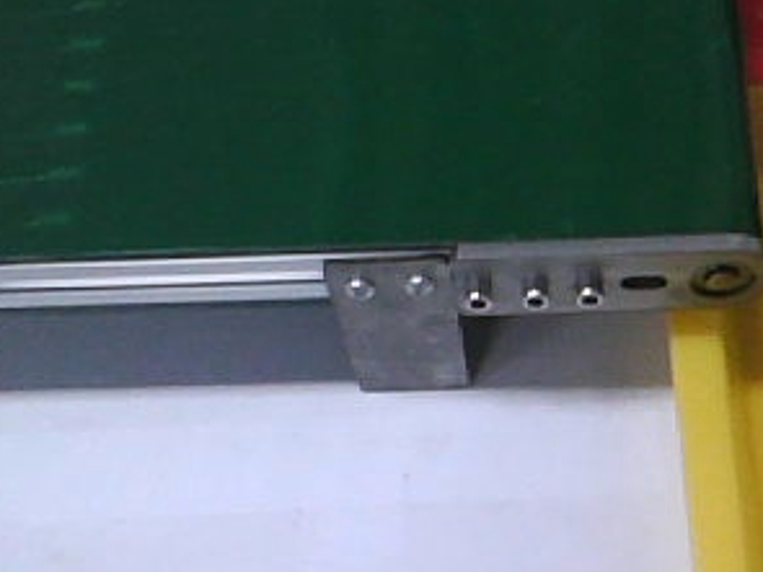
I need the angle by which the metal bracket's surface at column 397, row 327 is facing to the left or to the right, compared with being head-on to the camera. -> 6 deg left.
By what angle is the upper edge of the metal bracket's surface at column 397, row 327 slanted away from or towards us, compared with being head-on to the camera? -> 61 deg towards.
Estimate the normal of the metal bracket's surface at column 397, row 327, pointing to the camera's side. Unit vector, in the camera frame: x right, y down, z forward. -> [-0.06, 0.86, -0.51]
